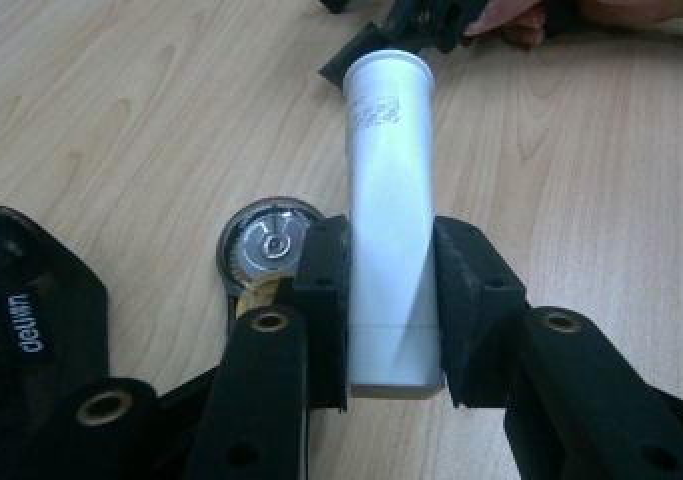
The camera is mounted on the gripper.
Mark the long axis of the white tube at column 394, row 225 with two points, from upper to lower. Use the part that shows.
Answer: column 388, row 50 and column 400, row 396
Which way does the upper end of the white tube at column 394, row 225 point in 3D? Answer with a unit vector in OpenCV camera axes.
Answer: (0.02, -0.91, 0.41)
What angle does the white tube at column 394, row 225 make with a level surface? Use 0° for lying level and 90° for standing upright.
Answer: 5°.
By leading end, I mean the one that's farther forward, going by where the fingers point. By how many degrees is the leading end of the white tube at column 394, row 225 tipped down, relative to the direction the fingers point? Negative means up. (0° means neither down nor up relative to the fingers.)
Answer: -48
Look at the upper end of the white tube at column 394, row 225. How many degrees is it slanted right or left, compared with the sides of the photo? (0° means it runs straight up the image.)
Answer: Left by 2°.
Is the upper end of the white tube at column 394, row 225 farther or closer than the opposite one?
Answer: Farther.
